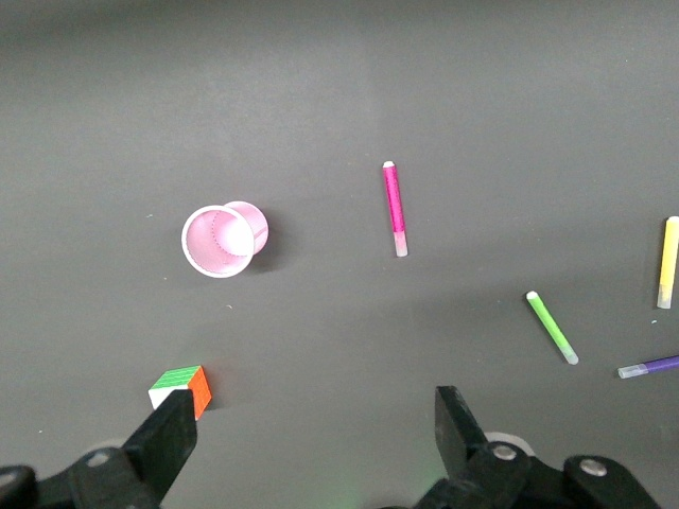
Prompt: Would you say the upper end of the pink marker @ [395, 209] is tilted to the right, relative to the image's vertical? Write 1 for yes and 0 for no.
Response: 0

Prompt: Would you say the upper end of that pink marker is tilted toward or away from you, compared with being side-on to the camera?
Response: Toward me.

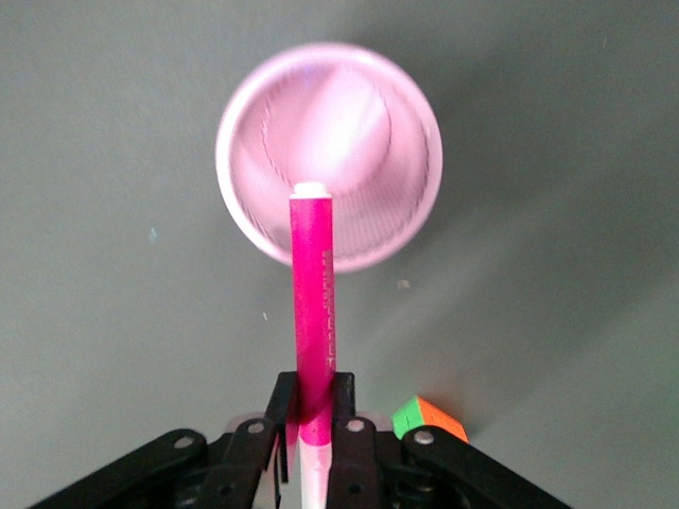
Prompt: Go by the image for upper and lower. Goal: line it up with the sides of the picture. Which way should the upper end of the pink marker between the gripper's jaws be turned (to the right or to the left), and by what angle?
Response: Turn it to the right by 1°.

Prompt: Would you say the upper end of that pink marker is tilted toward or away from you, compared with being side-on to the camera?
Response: Toward me.

